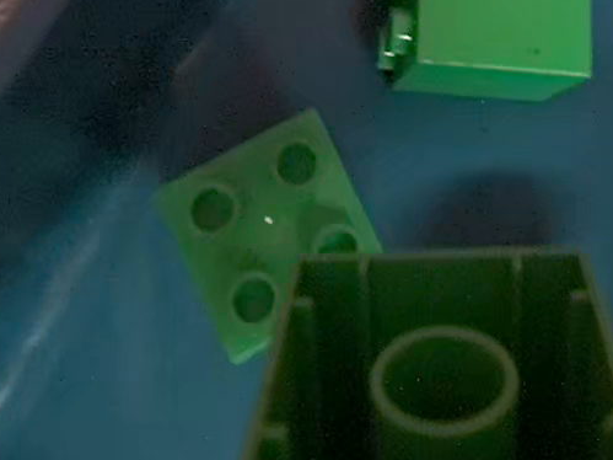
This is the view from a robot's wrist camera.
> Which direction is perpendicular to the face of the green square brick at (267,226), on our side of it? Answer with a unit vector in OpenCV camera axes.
(-0.04, 0.02, -1.00)
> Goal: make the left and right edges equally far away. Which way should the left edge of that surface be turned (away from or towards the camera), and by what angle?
Turn it towards the camera by 5 degrees.
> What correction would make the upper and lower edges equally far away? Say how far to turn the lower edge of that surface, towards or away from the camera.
Turn it towards the camera by 1 degree.
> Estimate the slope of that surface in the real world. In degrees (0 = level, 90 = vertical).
7 degrees.
